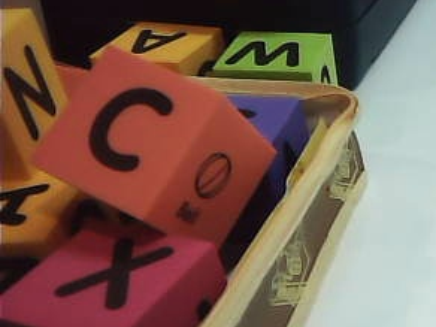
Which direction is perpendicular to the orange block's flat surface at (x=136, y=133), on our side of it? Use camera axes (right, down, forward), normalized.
(-0.37, -0.33, -0.87)
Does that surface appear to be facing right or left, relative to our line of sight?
Left
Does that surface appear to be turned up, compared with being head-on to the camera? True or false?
True
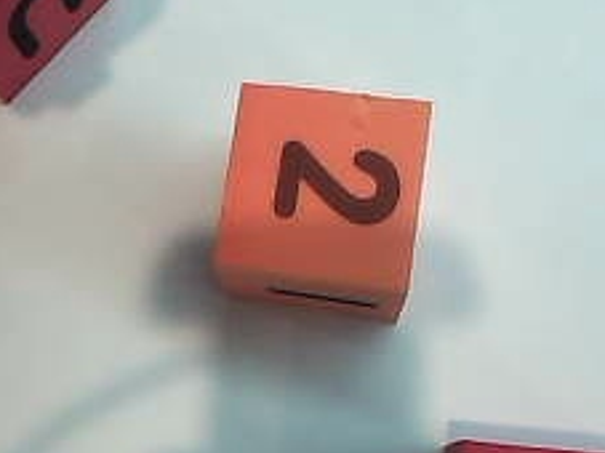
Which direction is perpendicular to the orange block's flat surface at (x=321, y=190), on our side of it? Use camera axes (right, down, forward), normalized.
(-0.01, -0.21, -0.98)
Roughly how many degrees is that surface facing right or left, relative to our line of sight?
0°
